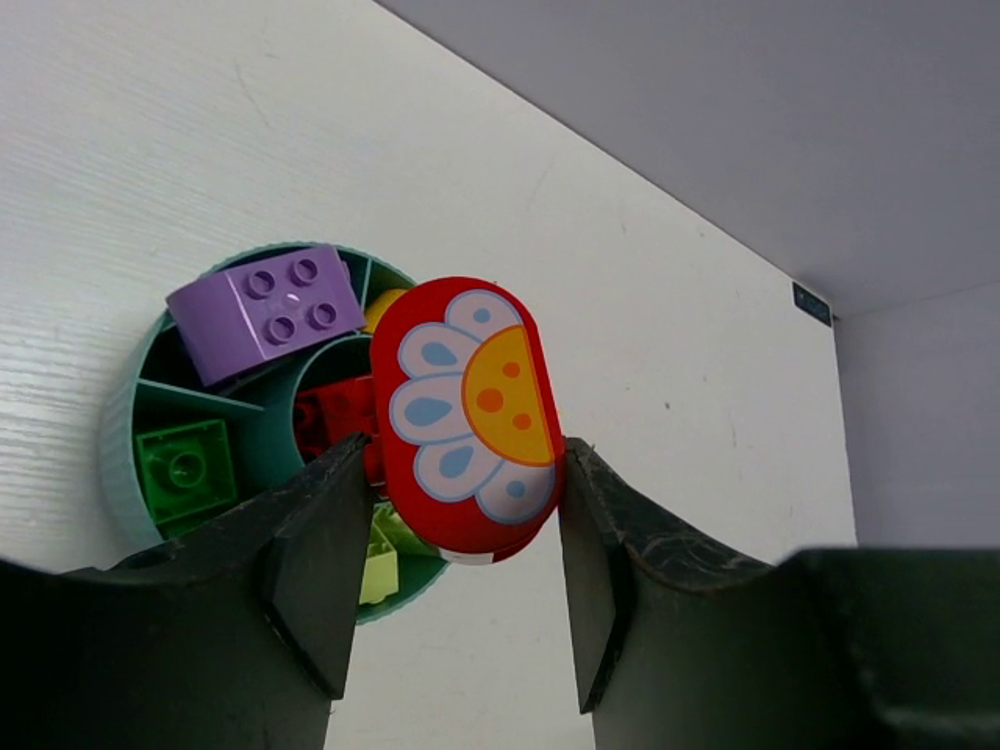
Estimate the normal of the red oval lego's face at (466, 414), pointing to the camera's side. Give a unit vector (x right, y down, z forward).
[0.02, -0.32, -0.95]
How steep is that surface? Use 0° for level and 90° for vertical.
39°.
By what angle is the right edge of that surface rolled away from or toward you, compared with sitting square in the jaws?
1° away.
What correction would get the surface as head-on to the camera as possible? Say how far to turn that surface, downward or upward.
Turn it 15° down.
